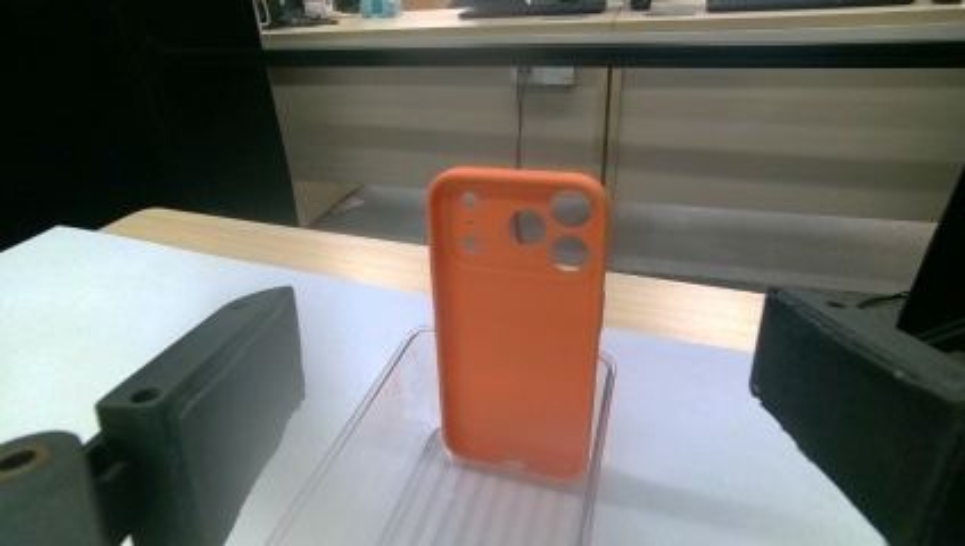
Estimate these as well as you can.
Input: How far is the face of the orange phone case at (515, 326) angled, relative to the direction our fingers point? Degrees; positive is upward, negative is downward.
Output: -4
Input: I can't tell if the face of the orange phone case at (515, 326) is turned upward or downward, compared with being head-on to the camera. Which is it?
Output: Down.
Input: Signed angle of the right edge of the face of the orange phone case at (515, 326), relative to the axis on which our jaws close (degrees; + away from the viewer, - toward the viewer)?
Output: -16
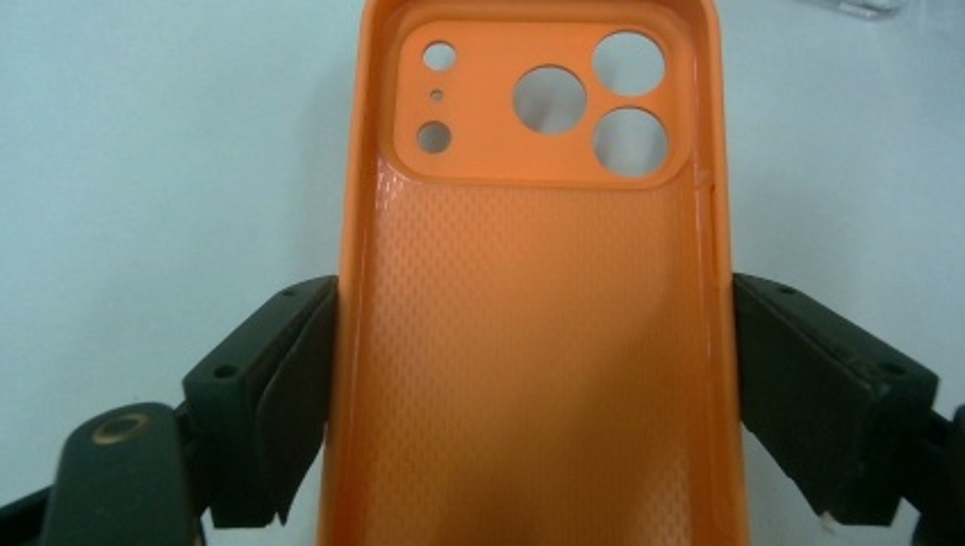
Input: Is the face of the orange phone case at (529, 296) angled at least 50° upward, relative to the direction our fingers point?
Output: No.
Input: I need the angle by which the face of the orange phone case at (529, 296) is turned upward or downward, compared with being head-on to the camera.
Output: 8° up.
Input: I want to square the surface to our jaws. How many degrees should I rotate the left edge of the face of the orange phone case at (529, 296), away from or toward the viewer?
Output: Turn it 1° toward the viewer.
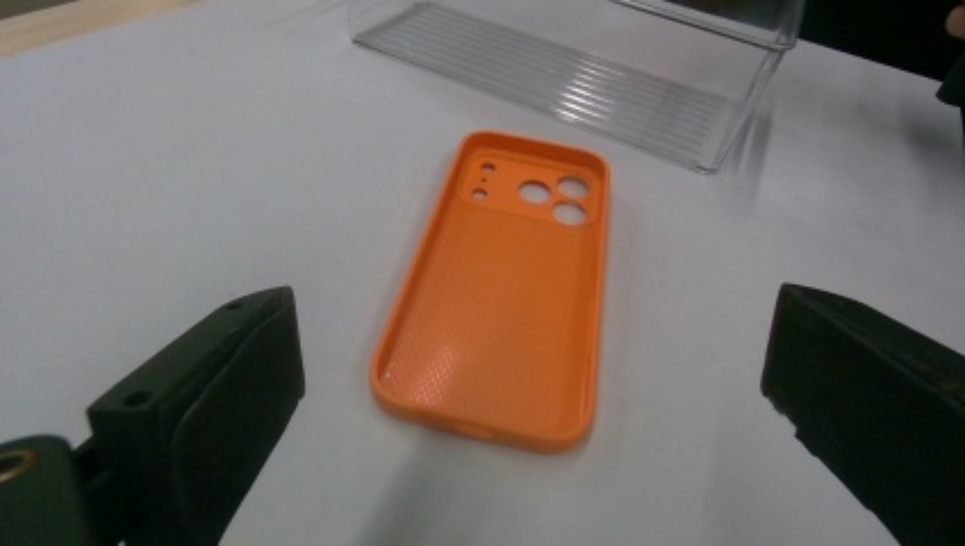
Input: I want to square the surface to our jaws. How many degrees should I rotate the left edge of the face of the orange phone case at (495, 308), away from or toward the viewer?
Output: Turn it 6° away from the viewer.
